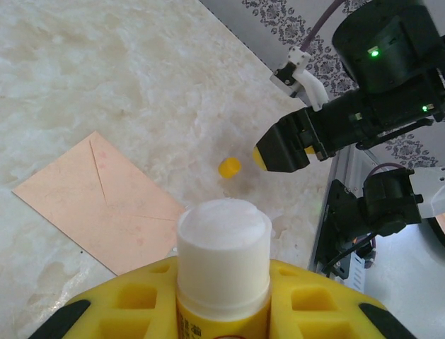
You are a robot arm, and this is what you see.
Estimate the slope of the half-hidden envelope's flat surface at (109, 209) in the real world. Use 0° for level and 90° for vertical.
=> 0°
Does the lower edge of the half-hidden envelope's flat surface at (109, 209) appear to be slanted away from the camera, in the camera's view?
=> Nope
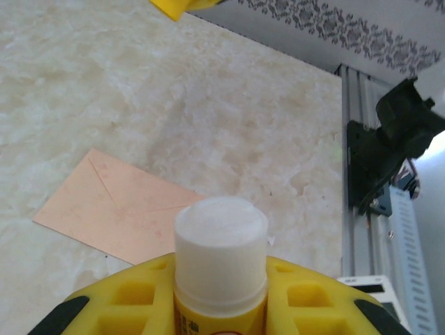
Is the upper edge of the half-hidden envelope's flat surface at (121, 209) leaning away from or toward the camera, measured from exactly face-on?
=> Away
